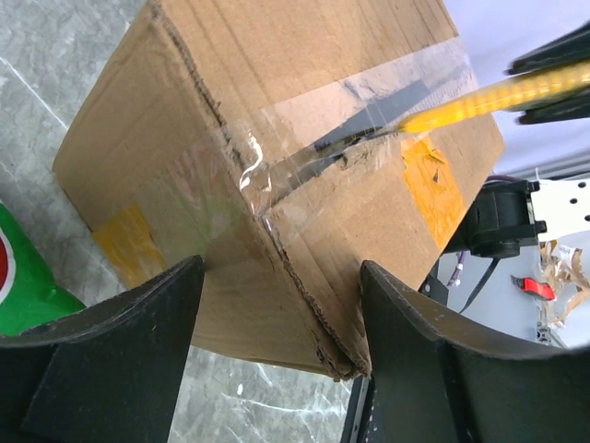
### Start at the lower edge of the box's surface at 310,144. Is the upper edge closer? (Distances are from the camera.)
nope

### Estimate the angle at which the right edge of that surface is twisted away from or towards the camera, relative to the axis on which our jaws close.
40° away from the camera

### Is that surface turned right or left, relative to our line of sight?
right

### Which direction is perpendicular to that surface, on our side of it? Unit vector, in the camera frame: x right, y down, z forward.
(0.64, -0.17, -0.75)

